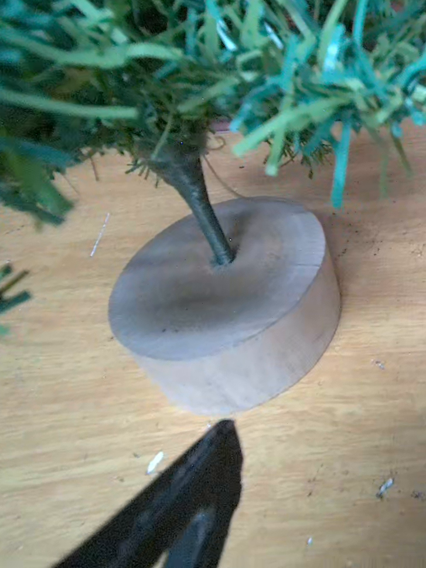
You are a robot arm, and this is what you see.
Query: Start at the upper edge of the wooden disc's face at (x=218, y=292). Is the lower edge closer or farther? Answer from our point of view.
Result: closer
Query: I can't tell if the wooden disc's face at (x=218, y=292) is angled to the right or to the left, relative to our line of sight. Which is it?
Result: to the left
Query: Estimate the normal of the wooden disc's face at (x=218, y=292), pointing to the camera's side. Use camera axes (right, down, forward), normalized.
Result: [-0.36, -0.66, -0.66]
